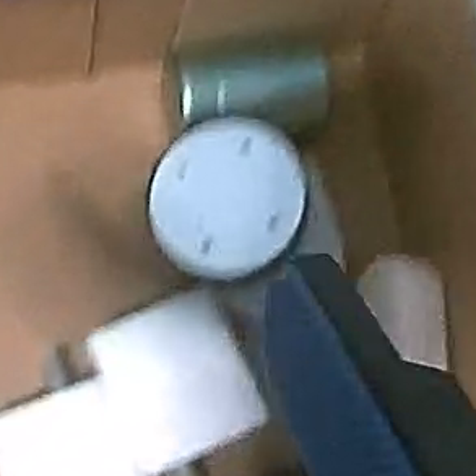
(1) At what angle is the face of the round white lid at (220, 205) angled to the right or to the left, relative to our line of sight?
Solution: Left by 5 degrees
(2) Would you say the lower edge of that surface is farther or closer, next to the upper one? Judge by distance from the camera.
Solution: Closer
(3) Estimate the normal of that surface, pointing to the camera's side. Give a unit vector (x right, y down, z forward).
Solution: [-0.07, -0.21, -0.97]
